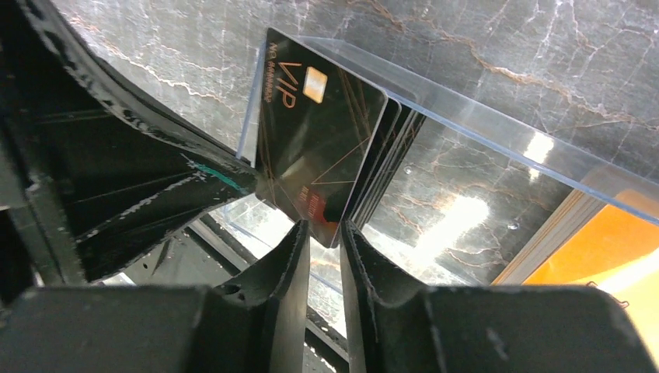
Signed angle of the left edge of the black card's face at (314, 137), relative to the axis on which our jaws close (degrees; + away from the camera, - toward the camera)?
32

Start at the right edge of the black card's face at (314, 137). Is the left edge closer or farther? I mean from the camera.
farther

